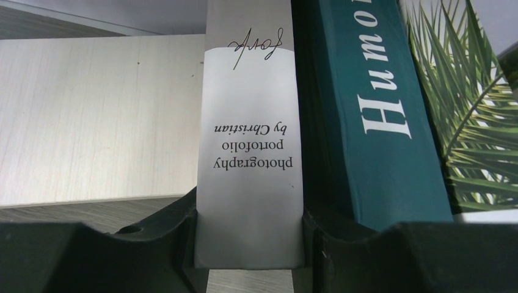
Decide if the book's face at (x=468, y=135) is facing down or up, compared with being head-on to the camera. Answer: up
